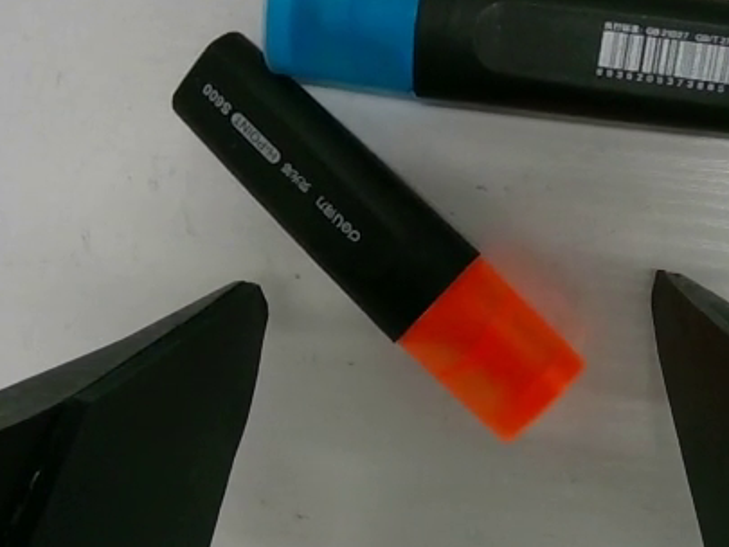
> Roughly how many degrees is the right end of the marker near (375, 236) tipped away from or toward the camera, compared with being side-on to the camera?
toward the camera by 7 deg
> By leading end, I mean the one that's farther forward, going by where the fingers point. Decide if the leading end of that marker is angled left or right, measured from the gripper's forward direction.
left
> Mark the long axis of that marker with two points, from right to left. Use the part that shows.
(549, 405) and (195, 59)
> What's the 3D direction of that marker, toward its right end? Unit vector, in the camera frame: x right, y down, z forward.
(0.71, 0.70, -0.09)
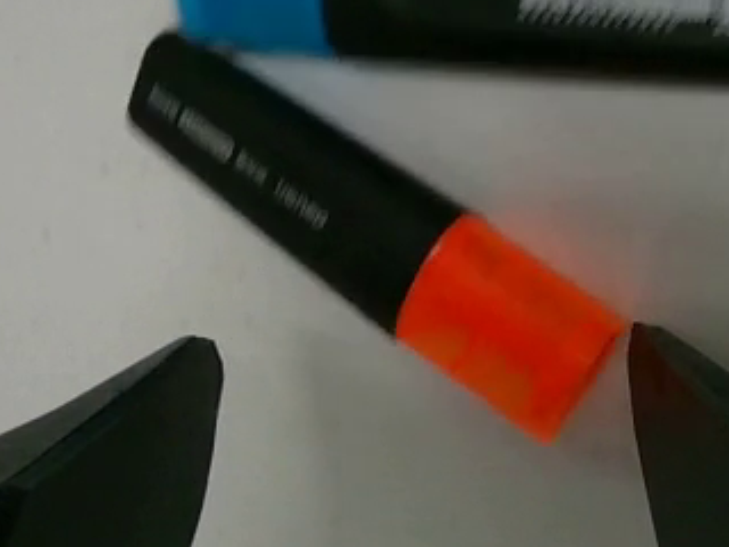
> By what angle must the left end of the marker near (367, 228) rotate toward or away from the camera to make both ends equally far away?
turn it toward the camera by 24 deg
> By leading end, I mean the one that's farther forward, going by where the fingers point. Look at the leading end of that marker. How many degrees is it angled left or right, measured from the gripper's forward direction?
left by 52 deg
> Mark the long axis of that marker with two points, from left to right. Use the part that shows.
(137, 64) and (589, 386)
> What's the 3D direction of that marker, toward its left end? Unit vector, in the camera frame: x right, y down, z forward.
(-0.75, -0.56, 0.35)
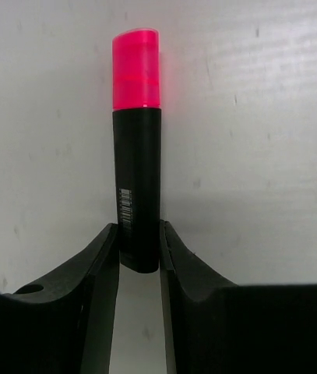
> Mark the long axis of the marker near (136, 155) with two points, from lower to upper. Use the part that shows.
(140, 272) and (133, 29)
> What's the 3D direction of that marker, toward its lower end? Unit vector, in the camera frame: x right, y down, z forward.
(0.02, 0.99, 0.13)
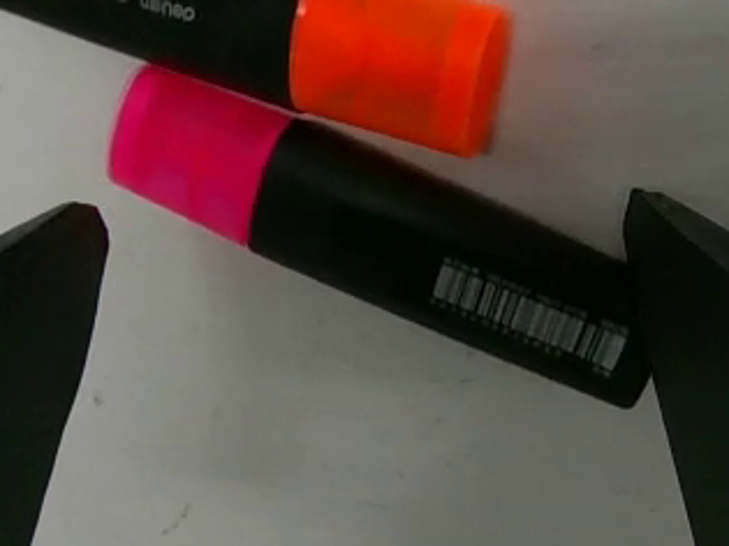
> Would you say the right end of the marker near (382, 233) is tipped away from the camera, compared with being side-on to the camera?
no
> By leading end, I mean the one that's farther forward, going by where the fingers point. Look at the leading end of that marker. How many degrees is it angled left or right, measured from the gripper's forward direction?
left by 64 deg
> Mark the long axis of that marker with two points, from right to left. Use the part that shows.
(655, 356) and (117, 112)
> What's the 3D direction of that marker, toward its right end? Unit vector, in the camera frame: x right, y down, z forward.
(0.89, 0.41, -0.20)
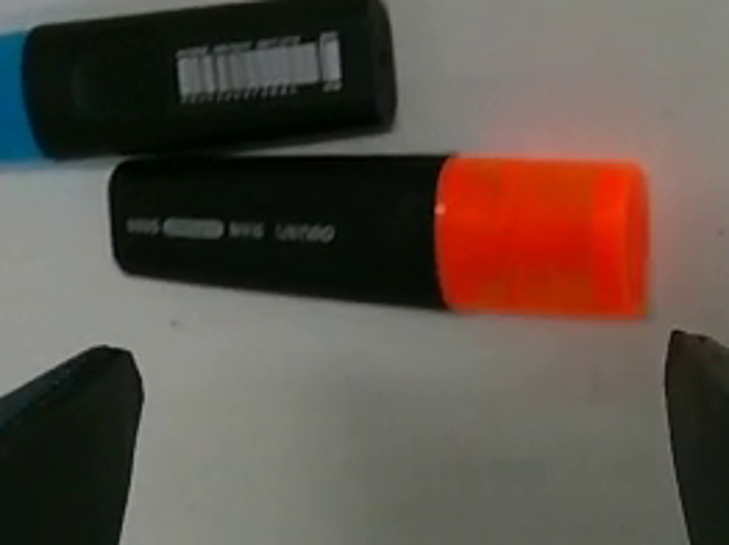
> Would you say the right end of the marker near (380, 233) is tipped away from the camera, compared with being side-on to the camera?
no
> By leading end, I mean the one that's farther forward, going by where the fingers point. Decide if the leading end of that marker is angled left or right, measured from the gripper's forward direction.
left
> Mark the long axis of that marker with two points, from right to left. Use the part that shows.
(647, 249) and (108, 217)
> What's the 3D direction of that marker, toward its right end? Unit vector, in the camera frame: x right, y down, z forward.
(0.88, 0.07, -0.47)
